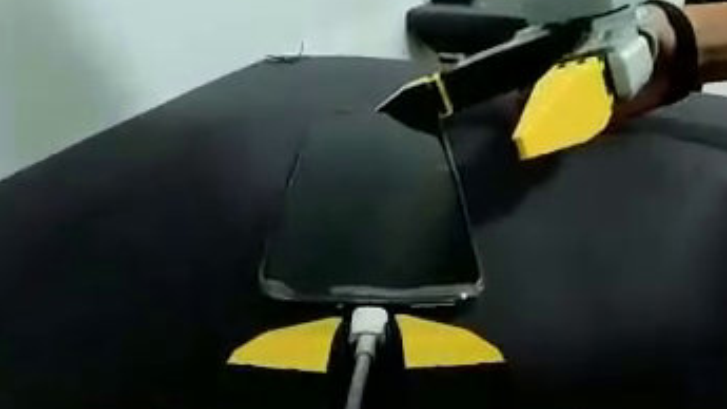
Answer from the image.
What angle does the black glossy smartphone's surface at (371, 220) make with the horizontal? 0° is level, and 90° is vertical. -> 1°
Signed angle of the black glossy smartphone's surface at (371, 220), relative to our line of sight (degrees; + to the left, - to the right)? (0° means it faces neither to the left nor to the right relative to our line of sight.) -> 0
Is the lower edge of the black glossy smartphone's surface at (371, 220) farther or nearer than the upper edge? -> Nearer
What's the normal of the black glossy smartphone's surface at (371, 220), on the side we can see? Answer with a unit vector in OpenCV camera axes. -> (-0.01, -0.85, -0.53)
